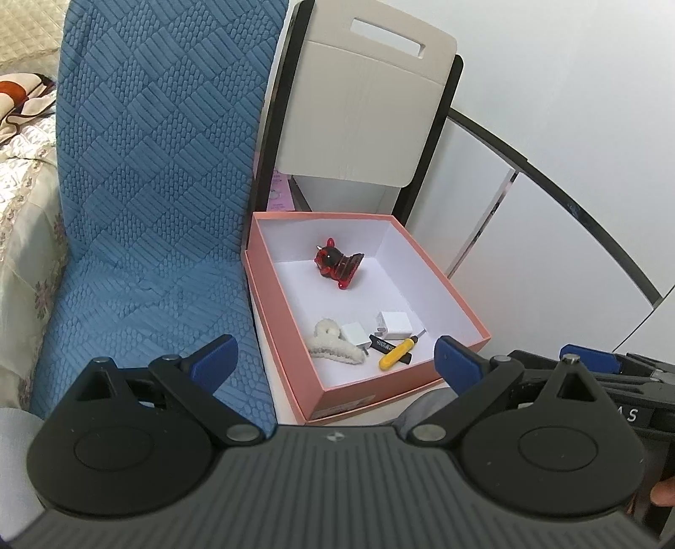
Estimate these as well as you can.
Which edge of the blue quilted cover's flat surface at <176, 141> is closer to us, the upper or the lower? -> the upper edge
